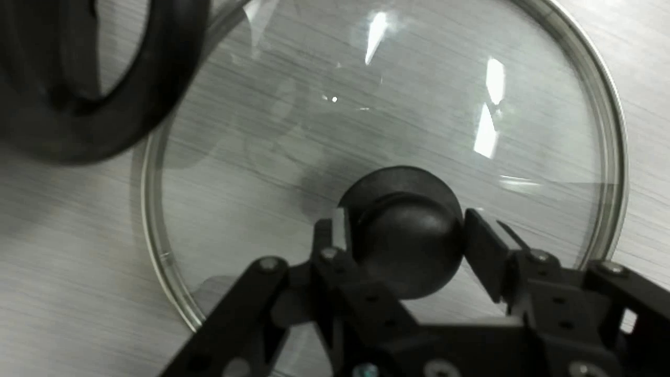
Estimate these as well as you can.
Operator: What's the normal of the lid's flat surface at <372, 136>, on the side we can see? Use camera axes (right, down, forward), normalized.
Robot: (0.03, 0.25, -0.97)
